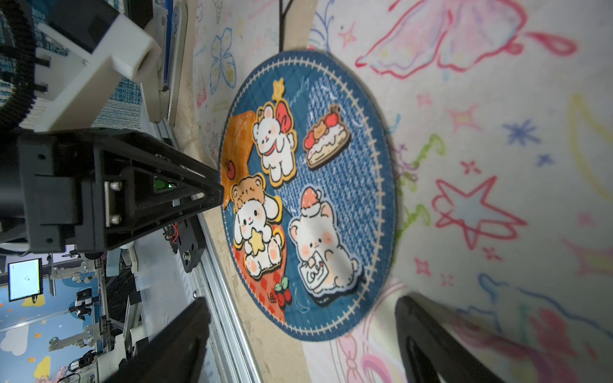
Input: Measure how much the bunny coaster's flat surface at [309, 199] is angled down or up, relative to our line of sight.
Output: 7 deg down
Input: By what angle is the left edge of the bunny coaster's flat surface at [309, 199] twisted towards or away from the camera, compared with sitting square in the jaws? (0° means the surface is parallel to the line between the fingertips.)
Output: 45 deg away
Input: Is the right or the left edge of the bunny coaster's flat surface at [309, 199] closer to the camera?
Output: Right
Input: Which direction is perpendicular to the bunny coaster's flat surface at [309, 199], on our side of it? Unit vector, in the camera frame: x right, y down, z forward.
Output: [-0.70, 0.06, -0.72]
